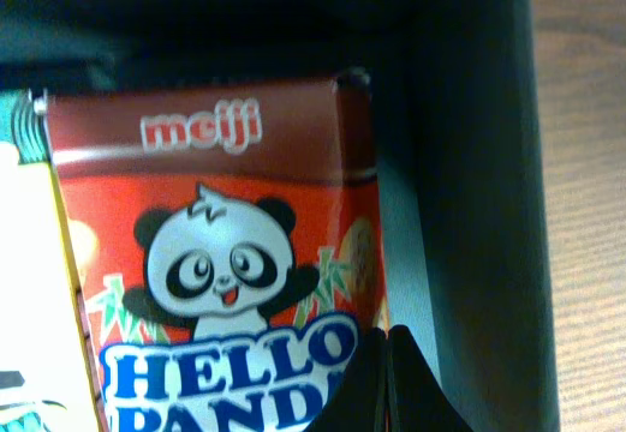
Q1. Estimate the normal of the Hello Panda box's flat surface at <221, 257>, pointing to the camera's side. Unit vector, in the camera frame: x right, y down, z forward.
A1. (-0.06, 0.03, -1.00)

